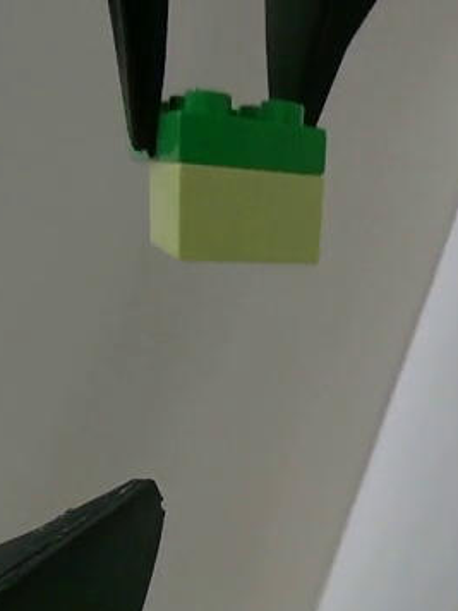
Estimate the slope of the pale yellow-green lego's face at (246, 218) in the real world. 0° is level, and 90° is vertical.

86 deg

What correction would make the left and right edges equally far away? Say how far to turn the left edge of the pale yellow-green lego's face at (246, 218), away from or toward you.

turn it 16 deg away from me

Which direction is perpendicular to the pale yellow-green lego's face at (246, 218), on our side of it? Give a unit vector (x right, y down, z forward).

x=0.25, y=0.15, z=-0.96

